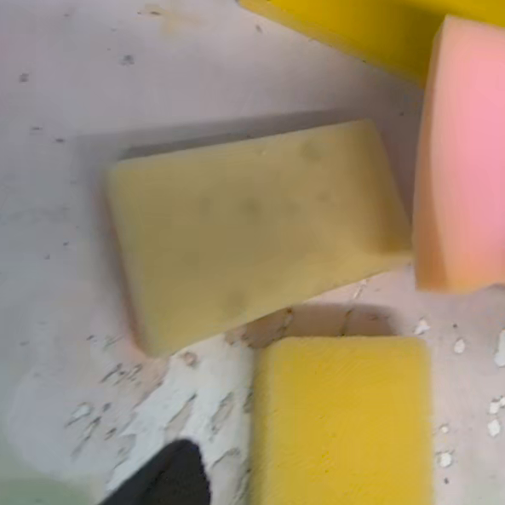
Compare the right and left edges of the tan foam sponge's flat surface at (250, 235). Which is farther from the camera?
Right.
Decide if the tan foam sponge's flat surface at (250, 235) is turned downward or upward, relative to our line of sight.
Up.
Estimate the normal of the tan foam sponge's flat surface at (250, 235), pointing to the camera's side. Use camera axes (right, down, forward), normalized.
[0.23, -0.19, -0.95]
